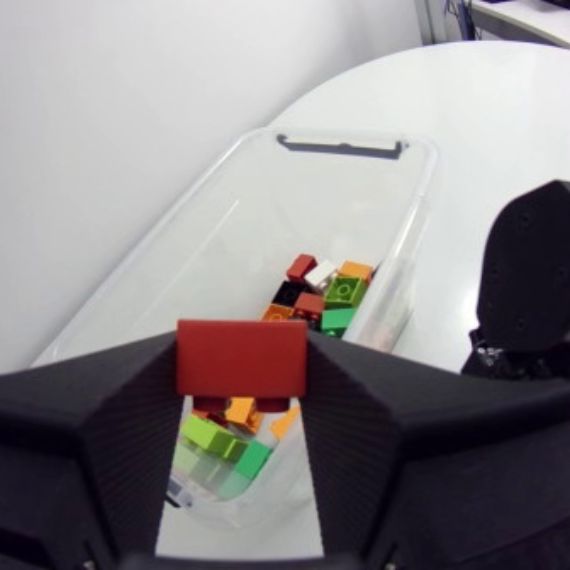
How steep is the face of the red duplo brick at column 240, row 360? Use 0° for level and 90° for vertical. 40 degrees
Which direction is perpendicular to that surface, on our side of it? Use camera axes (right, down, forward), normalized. [0.12, -0.09, -0.99]
